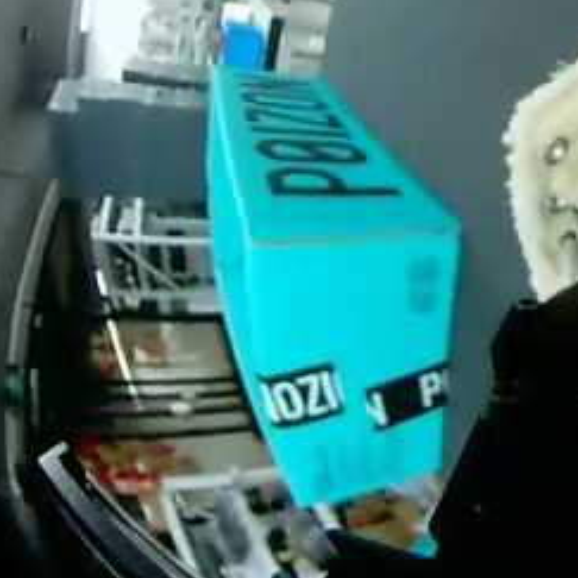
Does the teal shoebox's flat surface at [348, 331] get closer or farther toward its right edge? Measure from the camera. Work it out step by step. Normal (right, down, forward): x=0.23, y=0.55, z=-0.80
Result: farther
